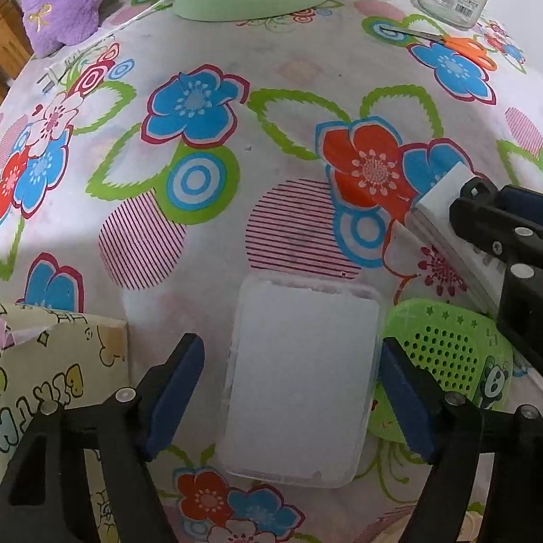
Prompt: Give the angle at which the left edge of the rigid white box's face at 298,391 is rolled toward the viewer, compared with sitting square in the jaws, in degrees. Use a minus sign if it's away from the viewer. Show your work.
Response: Normal (right, down, forward): [-0.06, -0.19, -0.98]
Line between the fingertips: [1.00, 0.01, -0.04]
Result: -1

